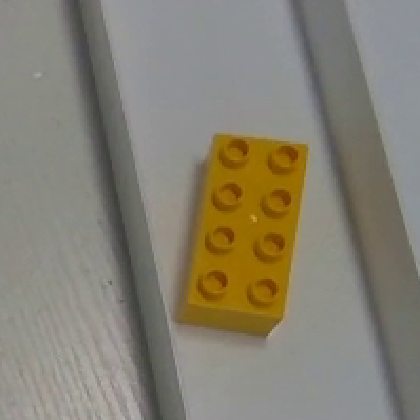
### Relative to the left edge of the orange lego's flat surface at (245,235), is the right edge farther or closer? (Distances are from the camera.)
Farther

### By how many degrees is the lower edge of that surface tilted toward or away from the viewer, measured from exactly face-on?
25° toward the viewer

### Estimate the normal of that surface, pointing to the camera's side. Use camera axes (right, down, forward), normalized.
x=0.19, y=-0.43, z=-0.88

